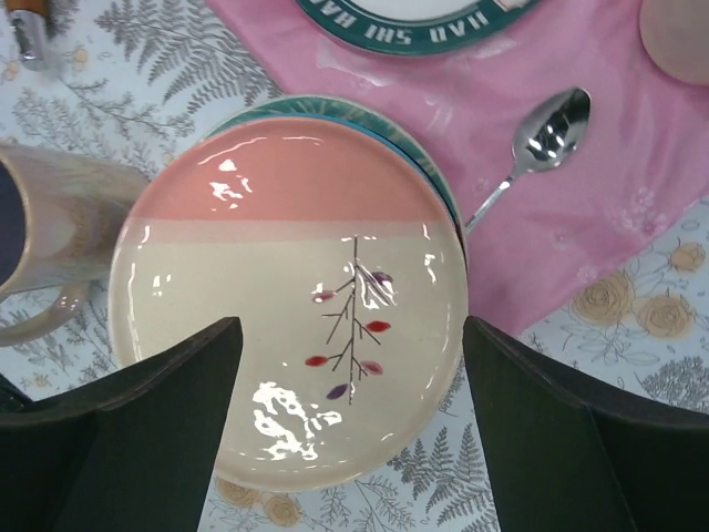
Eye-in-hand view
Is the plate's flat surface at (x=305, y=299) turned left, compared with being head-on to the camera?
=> yes
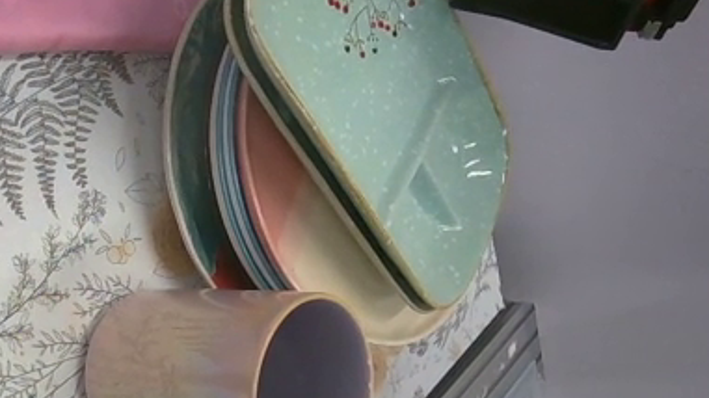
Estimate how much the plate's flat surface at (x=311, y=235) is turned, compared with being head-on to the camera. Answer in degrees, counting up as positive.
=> 5
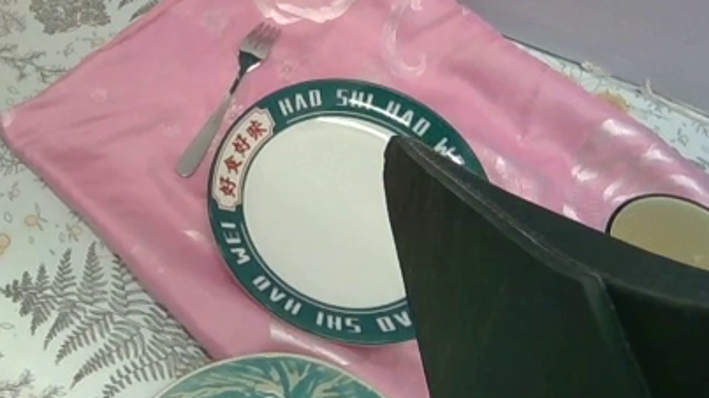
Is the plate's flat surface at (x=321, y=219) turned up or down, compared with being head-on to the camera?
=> up
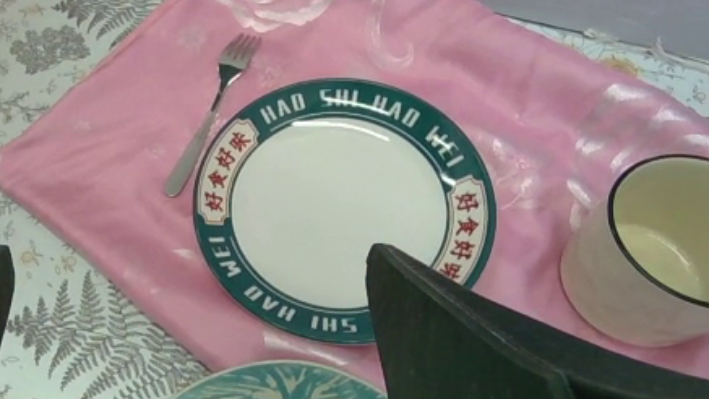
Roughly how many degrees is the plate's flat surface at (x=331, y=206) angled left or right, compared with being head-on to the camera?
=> right by 4 degrees
